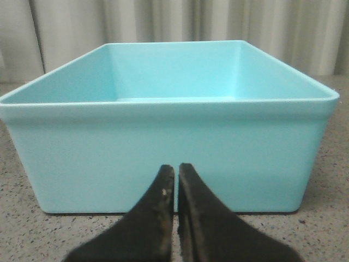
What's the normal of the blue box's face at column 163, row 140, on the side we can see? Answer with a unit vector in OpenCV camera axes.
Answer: [-0.02, 0.51, -0.86]
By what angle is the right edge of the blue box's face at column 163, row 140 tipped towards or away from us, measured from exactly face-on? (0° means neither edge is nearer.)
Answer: towards by 4 degrees
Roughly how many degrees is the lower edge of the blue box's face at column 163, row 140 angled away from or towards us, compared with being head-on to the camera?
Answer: away by 33 degrees
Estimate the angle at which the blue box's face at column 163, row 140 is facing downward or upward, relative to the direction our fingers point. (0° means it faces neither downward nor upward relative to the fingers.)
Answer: down by 8 degrees
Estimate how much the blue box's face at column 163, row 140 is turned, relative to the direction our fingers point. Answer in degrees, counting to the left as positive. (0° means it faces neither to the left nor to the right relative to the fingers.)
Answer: 2
